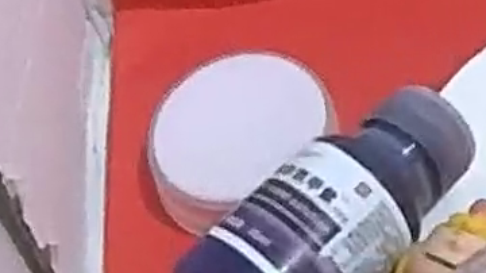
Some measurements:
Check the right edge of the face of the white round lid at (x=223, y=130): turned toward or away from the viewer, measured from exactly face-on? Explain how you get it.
Normal (right, down, forward): [-0.22, -0.62, -0.75]
Result: toward the viewer

